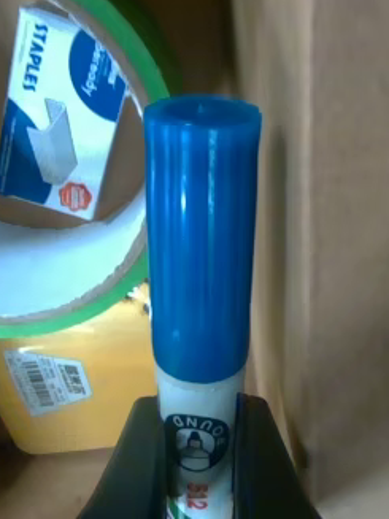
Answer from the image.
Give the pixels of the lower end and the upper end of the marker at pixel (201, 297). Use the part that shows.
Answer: (198, 518) and (205, 95)
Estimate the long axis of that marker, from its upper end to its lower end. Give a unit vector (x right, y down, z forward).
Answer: [-0.01, 0.91, 0.41]
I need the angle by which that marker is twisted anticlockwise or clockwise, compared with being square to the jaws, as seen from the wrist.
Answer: 1 degree clockwise
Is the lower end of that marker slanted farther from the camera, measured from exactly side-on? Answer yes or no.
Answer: yes
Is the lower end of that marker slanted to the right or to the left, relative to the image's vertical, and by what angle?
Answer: 1 degree left
